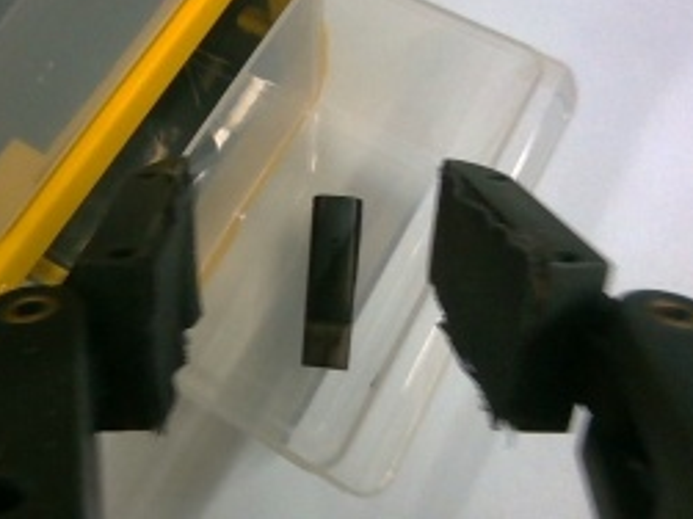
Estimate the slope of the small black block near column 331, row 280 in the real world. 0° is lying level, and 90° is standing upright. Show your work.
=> Ends: upper column 339, row 195; lower column 322, row 368
Axis, lower to upper (right, down, forward): [0.09, -0.98, 0.16]
Up: [0.04, -0.24, -0.97]
Result: 5 degrees
